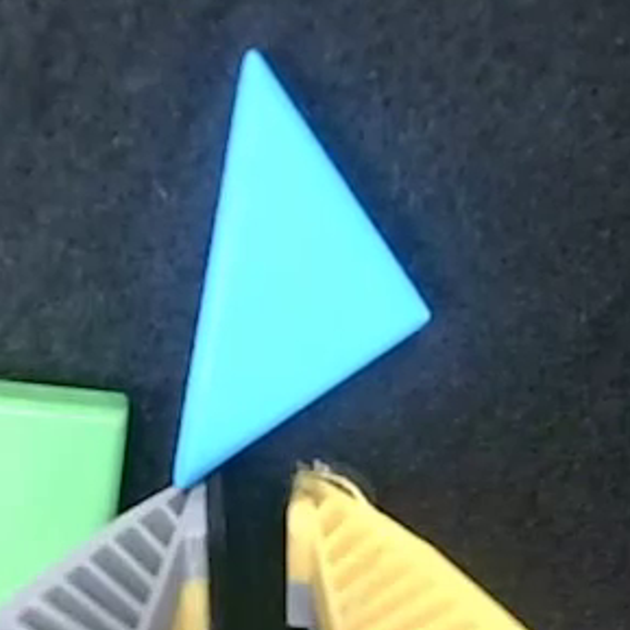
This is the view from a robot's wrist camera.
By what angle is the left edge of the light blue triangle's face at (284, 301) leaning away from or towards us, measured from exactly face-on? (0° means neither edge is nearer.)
towards us by 4 deg
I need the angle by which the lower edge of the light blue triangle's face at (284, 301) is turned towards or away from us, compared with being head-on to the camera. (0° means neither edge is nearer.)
away from us by 10 deg
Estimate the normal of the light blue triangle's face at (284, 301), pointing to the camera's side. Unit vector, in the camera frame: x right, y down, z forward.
[0.11, 0.18, -0.98]
